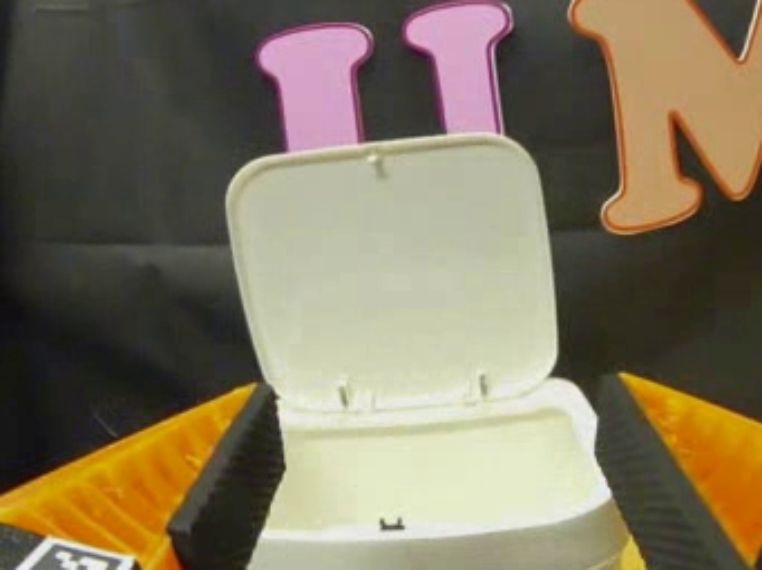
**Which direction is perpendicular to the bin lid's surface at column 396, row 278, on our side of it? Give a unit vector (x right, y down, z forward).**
(-0.06, 0.31, -0.95)

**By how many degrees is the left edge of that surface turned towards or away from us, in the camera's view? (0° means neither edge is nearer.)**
Away from us by 2°

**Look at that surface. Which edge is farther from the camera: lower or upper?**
The lower edge

